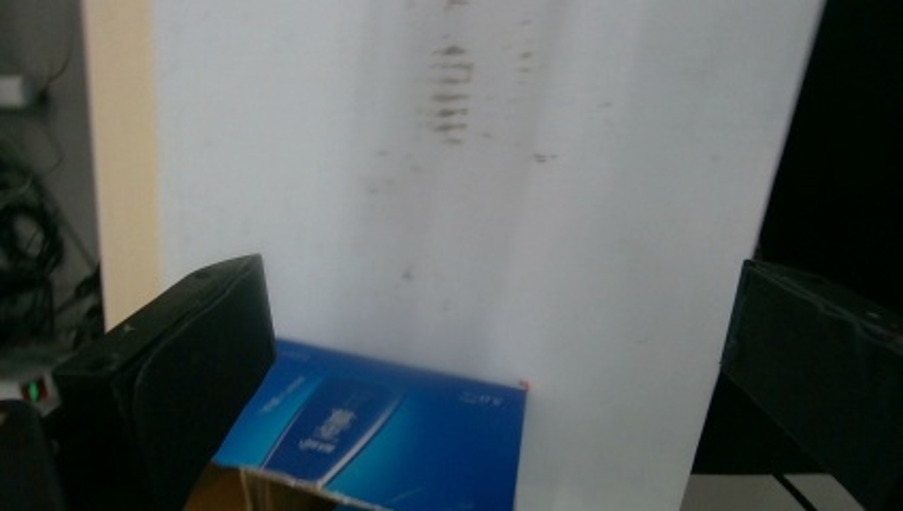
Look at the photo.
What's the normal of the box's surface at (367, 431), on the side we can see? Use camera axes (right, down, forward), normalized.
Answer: [0.14, -0.97, -0.22]
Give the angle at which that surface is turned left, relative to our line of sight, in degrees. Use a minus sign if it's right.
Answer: -7
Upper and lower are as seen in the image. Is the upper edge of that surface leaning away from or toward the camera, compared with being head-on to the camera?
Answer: away from the camera
